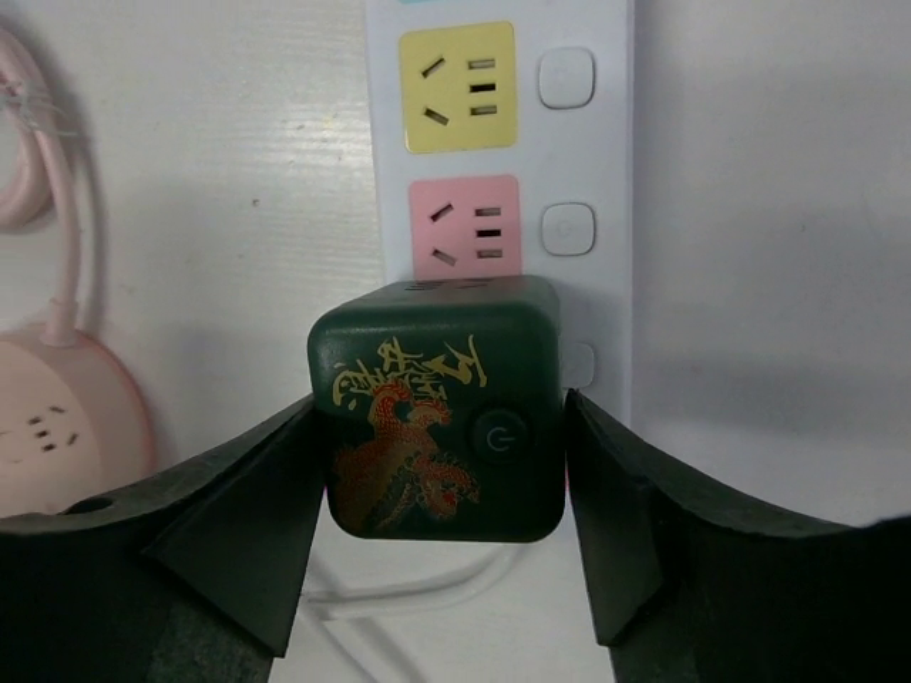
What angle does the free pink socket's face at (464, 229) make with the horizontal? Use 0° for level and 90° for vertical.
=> 1 deg
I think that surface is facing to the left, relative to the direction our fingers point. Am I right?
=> Yes
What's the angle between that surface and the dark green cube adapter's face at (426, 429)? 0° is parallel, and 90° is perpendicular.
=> 5 deg
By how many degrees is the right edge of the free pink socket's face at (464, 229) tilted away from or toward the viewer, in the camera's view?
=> Toward by 13 deg
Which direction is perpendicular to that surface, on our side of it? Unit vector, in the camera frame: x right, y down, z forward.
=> (-0.24, 0.23, -0.94)
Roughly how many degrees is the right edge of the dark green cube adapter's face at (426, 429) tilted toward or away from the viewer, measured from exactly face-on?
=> Toward by 13 deg
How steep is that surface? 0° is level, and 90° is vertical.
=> 6 deg
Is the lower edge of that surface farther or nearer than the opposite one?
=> Farther
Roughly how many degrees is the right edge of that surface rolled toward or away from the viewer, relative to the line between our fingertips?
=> Toward by 8 deg
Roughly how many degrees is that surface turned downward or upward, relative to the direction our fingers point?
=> Up by 40 deg
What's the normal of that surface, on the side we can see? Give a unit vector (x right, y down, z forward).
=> (-0.16, 0.19, -0.97)
